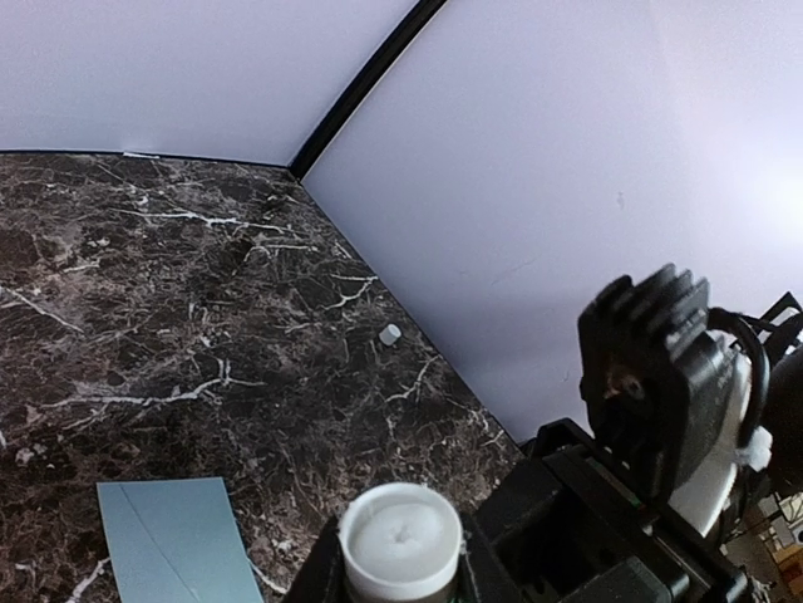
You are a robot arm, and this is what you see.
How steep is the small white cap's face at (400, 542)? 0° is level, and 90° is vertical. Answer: 39 deg.
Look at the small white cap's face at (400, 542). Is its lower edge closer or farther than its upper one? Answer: Closer.
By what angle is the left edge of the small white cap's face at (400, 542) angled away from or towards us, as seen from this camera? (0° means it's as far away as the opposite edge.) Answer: Towards by 2 deg.
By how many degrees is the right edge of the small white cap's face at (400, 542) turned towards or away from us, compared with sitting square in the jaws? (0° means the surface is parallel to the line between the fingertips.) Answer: Away by 2 deg.
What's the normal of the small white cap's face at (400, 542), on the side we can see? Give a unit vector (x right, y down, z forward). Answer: (0.02, -0.67, -0.74)
